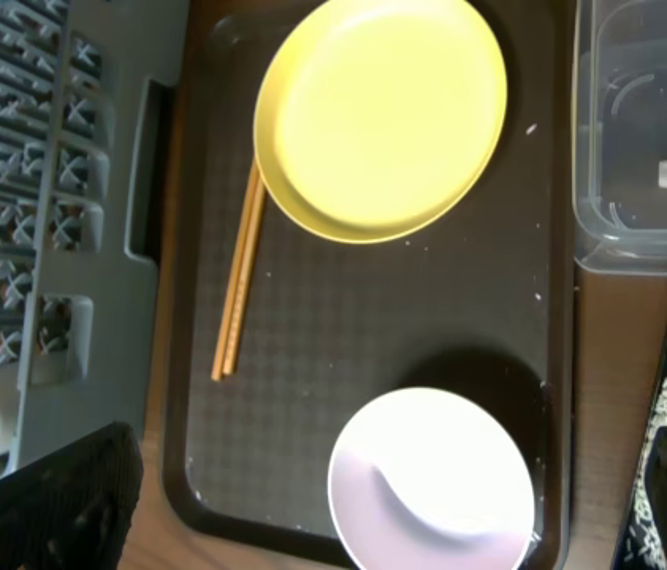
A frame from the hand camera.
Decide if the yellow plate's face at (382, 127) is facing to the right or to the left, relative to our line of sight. left
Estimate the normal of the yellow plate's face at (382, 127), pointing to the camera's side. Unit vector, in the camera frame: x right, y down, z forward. (-0.45, -0.07, -0.89)
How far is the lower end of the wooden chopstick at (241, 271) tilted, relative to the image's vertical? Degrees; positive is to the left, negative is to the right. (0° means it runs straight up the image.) 10
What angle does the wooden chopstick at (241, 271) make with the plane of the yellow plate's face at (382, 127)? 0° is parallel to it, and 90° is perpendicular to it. 0°
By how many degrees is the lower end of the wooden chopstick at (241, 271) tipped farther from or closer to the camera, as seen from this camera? 1° farther
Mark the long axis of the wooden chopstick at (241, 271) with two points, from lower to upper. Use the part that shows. (222, 381) and (260, 161)
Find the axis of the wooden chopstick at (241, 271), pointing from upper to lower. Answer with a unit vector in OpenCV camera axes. (-0.17, 0.98, 0.02)
